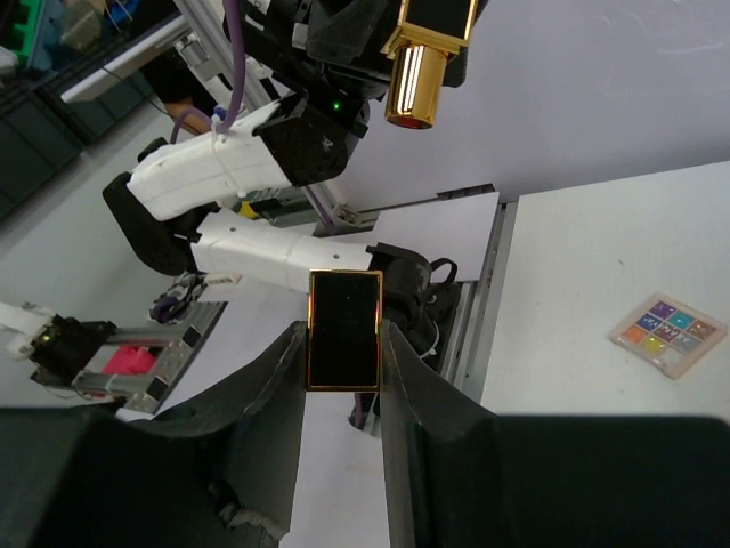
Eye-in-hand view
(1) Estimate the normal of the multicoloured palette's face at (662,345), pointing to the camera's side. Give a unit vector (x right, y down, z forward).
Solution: [-0.44, -0.66, -0.61]
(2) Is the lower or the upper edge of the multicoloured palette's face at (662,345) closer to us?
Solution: The lower edge
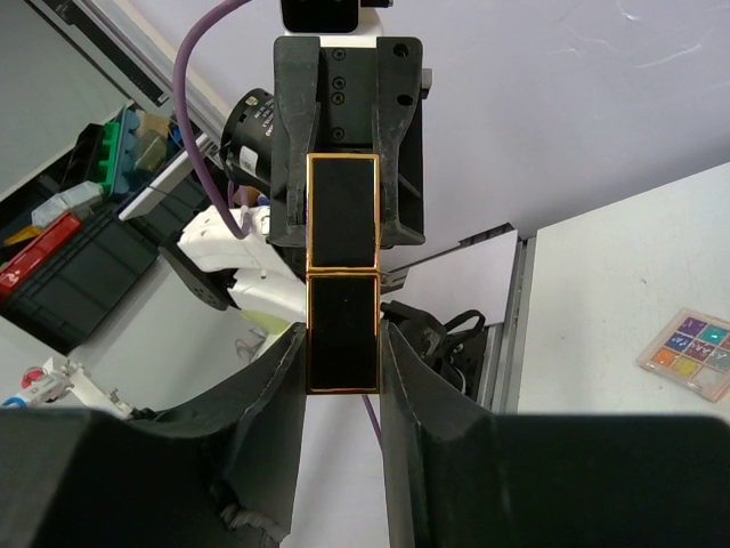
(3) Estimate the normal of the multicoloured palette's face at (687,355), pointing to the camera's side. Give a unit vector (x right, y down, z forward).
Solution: [-0.62, -0.65, -0.43]
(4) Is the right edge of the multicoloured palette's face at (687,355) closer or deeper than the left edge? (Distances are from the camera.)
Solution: Closer
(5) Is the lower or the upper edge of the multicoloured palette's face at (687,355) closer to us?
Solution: The lower edge
